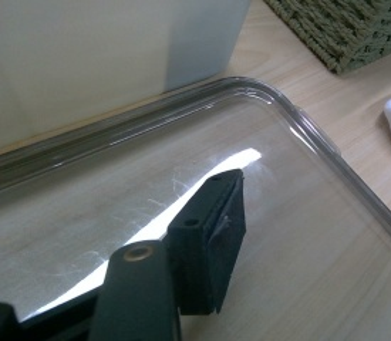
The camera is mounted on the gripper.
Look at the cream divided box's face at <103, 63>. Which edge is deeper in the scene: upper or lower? Lower
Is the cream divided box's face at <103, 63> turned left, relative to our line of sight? No
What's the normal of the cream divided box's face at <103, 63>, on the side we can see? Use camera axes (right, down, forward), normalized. x=0.57, y=0.77, z=-0.28
